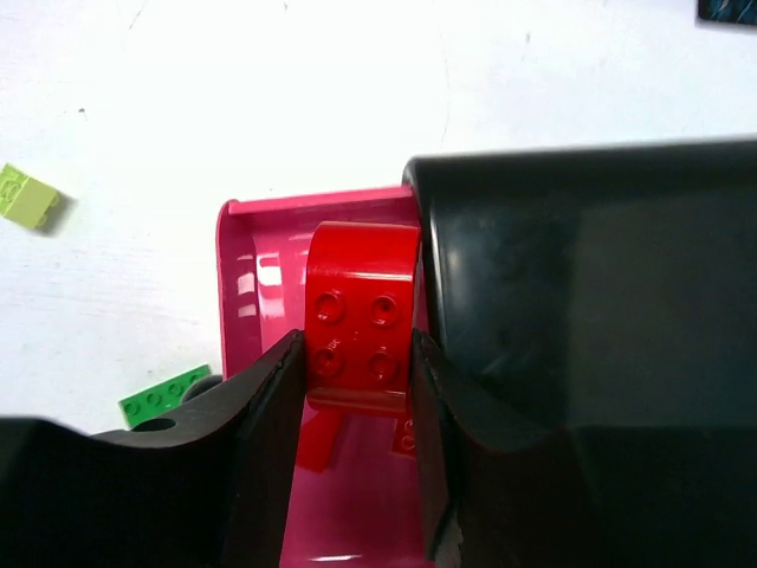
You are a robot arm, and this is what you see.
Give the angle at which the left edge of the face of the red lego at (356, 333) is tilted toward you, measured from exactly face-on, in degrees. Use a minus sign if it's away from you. -7
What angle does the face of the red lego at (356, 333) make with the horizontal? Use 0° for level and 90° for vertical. 10 degrees.
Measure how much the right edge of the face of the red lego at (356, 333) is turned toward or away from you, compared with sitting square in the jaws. 4 degrees toward.
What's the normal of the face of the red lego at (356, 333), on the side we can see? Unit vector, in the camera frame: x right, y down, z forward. (-0.07, 0.03, -1.00)
